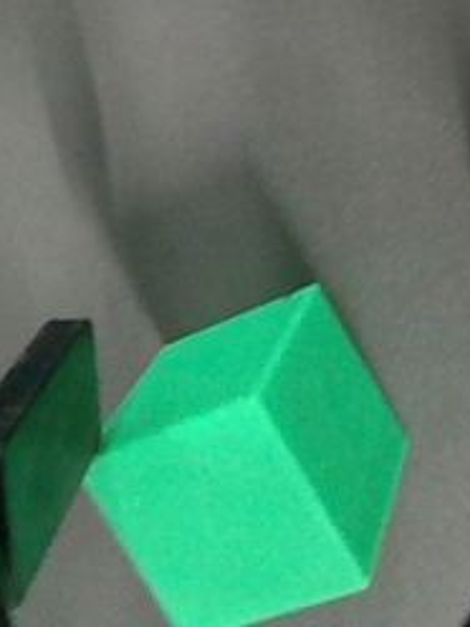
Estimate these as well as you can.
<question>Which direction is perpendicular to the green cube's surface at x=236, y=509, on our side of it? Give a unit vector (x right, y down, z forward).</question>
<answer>[-0.36, 0.44, -0.82]</answer>
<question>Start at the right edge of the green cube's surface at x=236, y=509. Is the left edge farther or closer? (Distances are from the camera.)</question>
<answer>Farther</answer>
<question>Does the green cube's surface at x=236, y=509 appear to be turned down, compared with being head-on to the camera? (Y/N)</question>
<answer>Y</answer>
